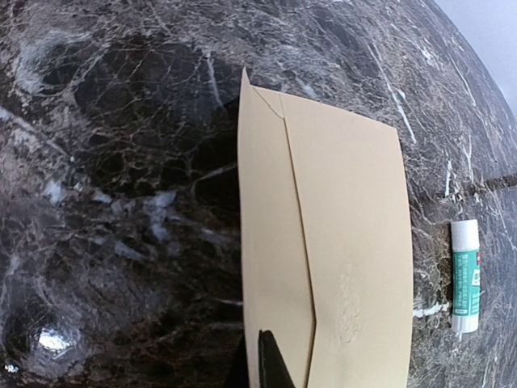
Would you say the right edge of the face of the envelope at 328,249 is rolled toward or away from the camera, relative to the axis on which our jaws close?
Away
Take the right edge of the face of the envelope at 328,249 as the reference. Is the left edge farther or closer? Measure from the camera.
Closer
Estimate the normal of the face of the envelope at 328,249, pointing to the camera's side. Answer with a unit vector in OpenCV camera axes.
[0.42, -0.19, -0.89]
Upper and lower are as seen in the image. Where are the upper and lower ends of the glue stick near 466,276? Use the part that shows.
463,220 and 464,333
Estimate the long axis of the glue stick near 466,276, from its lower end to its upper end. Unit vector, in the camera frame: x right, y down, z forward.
[-0.04, -0.98, 0.19]
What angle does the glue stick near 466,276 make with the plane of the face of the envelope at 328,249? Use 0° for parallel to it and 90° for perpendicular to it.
0 degrees
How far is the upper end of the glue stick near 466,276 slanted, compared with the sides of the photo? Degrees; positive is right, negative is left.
0
